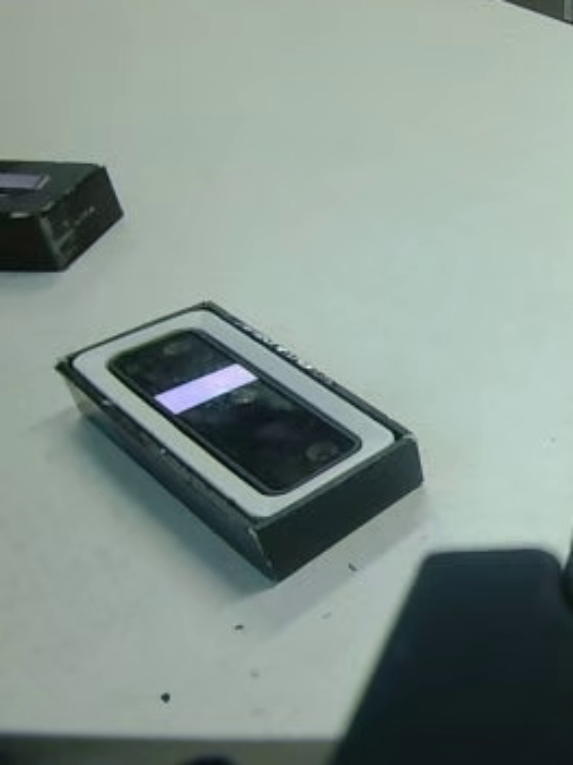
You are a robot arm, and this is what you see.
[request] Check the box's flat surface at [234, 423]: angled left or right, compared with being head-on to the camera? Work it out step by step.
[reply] Normal (right, down, forward): (-0.21, -0.77, -0.60)
Result: Left
